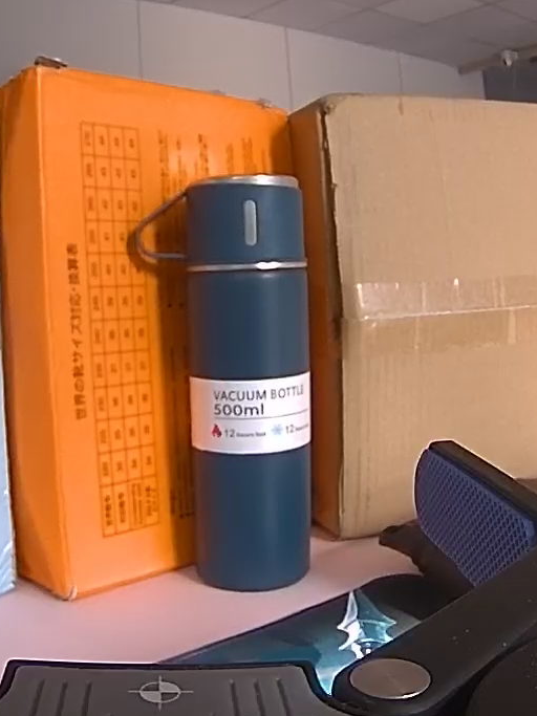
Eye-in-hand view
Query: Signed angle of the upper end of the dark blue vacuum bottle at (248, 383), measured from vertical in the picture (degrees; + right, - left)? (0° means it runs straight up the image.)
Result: 0
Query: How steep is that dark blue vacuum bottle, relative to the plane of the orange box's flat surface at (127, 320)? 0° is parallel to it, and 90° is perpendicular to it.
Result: 3°
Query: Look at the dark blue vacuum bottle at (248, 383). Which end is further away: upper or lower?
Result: lower
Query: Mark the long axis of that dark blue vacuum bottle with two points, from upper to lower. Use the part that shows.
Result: (245, 176) and (248, 590)
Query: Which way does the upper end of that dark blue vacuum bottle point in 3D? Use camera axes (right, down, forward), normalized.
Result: [-0.01, -0.99, -0.10]
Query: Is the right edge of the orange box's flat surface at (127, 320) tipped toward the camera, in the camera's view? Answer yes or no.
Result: no
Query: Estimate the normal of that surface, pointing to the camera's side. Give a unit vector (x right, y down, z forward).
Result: [0.72, 0.01, -0.70]
